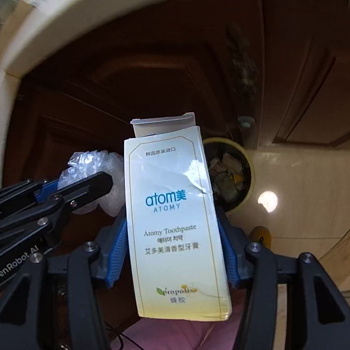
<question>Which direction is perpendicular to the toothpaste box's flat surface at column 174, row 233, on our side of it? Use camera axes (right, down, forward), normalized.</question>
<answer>x=-0.18, y=-0.38, z=-0.91</answer>
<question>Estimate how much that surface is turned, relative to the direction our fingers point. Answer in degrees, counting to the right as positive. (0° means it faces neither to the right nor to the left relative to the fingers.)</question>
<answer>-16</answer>
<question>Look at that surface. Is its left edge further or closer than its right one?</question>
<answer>further</answer>
